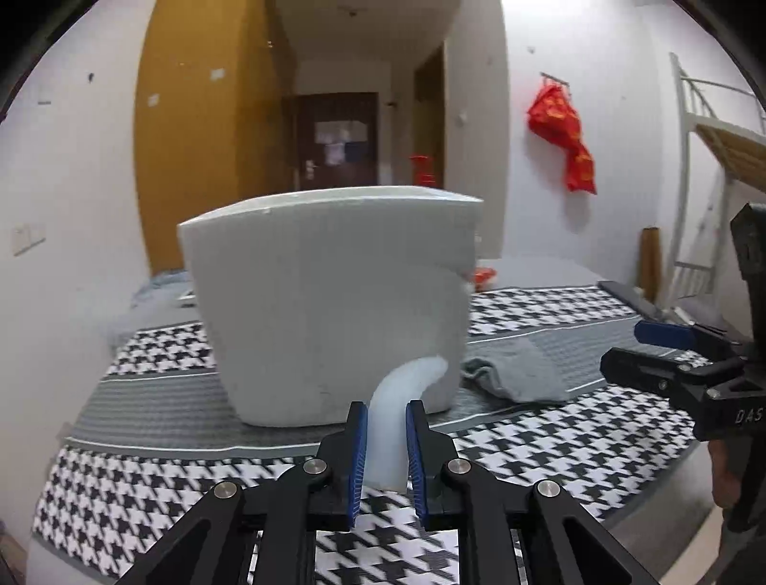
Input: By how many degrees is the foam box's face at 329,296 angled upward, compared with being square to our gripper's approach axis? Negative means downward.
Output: -16
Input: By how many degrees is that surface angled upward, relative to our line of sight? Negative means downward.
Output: -24
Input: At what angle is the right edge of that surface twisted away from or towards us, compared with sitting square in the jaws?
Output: 9 deg away
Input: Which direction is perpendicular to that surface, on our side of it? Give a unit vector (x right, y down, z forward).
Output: (0.15, 0.39, -0.91)
